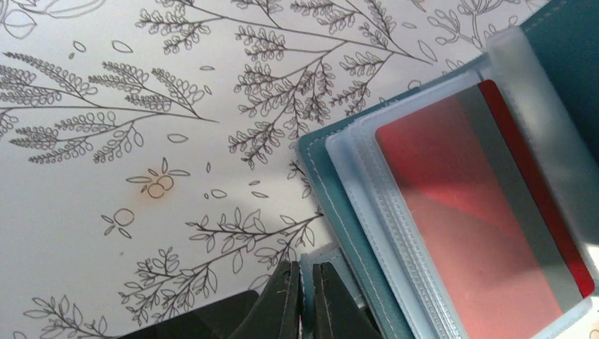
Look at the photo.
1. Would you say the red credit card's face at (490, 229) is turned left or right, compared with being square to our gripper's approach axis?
right
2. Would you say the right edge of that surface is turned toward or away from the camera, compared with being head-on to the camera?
away
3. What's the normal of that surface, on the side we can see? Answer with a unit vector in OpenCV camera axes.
(0.19, -0.03, -0.98)
